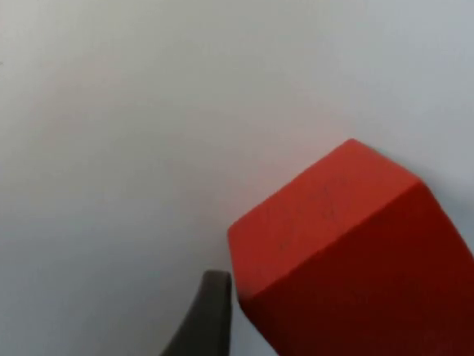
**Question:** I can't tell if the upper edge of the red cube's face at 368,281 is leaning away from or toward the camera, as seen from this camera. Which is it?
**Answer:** Toward.

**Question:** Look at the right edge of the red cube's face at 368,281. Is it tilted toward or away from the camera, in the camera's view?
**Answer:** Away.

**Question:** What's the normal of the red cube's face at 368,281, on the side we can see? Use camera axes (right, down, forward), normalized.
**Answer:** x=0.10, y=0.29, z=-0.95

